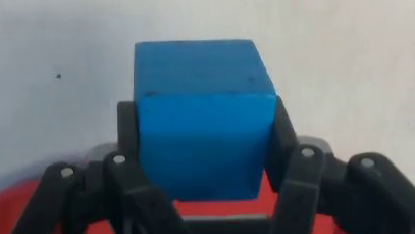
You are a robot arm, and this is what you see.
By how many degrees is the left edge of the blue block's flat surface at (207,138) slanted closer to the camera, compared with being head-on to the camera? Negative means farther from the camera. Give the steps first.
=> Normal (right, down, forward): (0.10, 0.52, -0.85)
Result: 7
